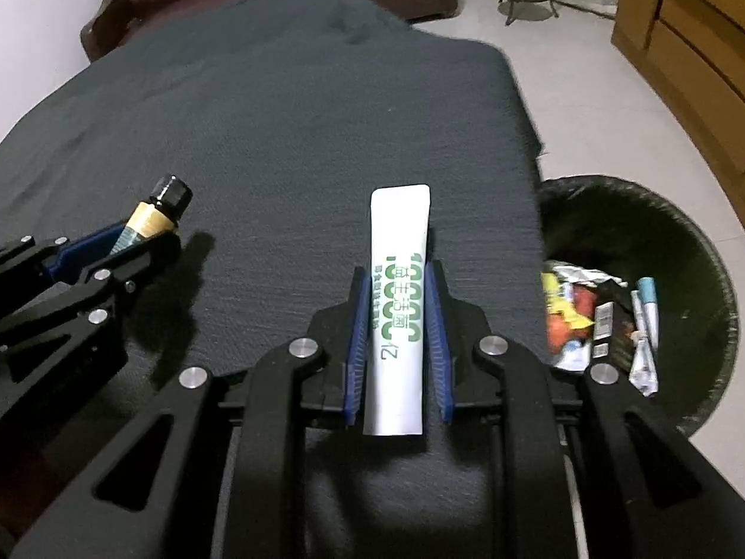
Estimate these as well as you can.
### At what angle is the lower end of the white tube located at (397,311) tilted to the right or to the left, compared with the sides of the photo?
2° to the left

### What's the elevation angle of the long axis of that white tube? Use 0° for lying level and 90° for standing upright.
7°

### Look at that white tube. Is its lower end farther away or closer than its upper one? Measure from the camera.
closer

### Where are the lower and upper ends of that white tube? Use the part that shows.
(392,437) and (401,183)

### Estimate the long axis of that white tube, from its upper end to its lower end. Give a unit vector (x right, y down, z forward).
(-0.07, 0.94, -0.35)

